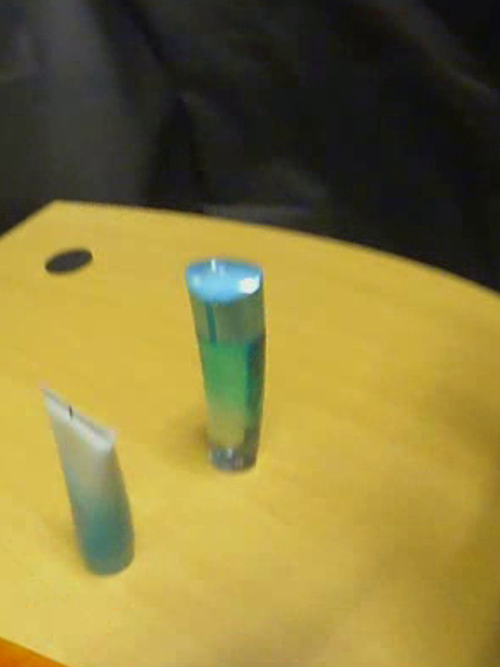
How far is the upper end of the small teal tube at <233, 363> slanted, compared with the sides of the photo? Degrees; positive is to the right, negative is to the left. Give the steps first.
Ends: upper <221, 257>; lower <232, 470>
Result: -3
